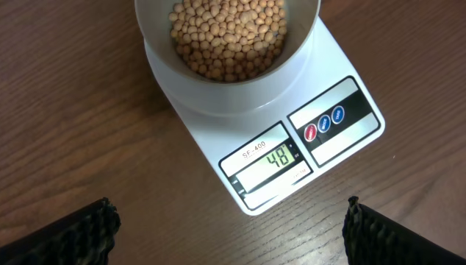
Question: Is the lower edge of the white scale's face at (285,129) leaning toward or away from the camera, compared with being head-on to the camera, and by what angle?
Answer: 3° away from the camera.

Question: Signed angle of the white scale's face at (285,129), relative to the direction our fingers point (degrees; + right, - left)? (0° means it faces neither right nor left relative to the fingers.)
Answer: 1

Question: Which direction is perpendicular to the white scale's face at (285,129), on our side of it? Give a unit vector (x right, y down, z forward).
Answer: [0.01, 0.06, -1.00]

